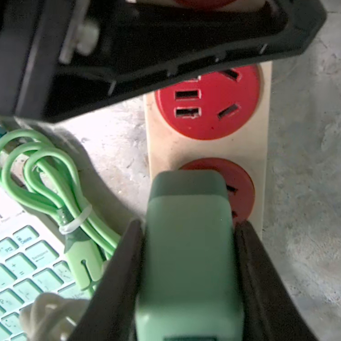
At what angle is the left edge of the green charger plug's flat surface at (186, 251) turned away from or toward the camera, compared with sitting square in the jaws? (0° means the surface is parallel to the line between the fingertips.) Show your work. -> Normal (right, down, forward): (-0.05, -0.69, -0.73)
Line between the fingertips: (1.00, 0.02, -0.04)
Result: 2° away from the camera.
